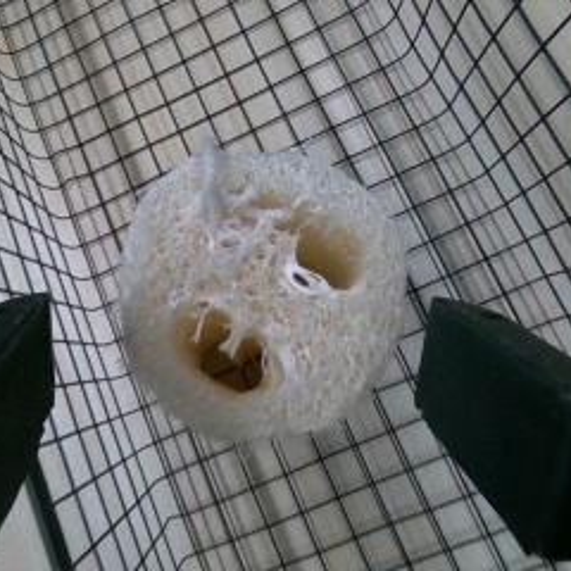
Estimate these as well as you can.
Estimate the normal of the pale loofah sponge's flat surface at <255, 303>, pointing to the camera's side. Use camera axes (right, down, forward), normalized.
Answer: [0.17, 0.06, -0.98]
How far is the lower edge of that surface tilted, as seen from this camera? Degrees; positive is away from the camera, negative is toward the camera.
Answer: 5
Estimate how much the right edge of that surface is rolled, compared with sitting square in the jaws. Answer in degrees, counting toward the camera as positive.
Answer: 2
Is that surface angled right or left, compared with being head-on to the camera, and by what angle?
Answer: right by 6°
